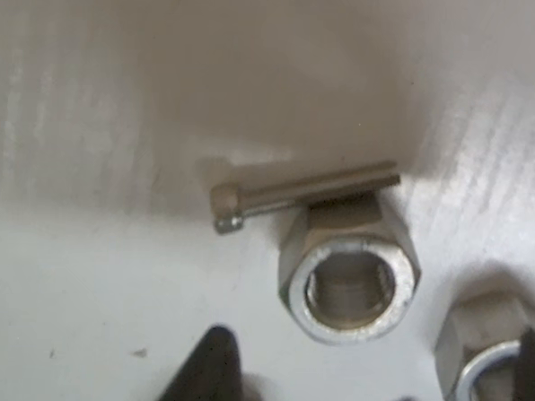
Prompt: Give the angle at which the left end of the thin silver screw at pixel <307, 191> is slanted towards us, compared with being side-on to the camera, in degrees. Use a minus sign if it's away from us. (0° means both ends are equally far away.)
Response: -2

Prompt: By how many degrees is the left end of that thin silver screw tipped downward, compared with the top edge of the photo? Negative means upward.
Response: 12

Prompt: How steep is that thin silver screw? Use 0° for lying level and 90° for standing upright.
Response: 3°

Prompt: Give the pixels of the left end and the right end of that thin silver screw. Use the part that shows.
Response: <211, 211> and <399, 171>

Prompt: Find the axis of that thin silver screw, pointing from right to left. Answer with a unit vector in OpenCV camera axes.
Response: x=-0.98, y=0.17, z=0.10

